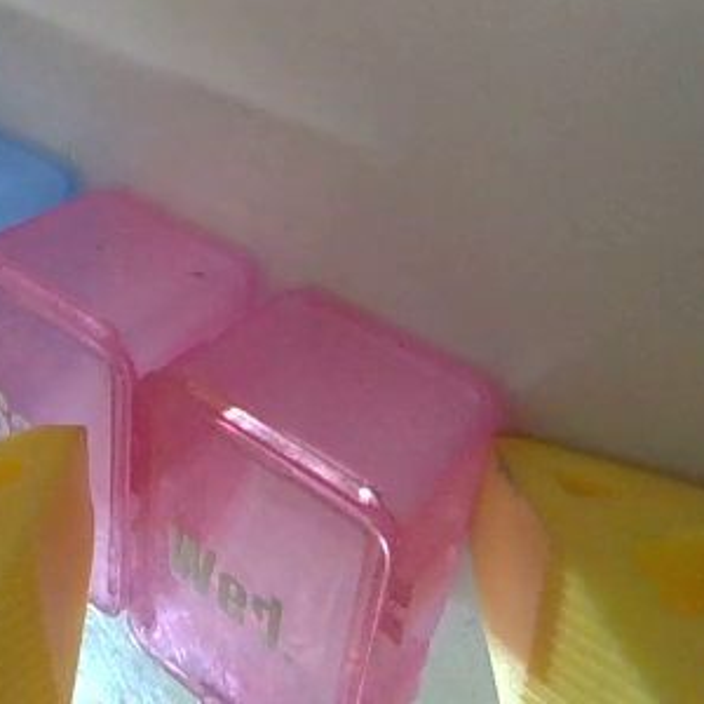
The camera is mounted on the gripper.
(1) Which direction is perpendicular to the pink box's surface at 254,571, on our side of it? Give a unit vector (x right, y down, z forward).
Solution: x=-0.51, y=0.47, z=-0.72
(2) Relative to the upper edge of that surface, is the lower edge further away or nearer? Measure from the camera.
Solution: Further away.
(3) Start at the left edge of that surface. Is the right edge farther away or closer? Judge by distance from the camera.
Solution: Closer.
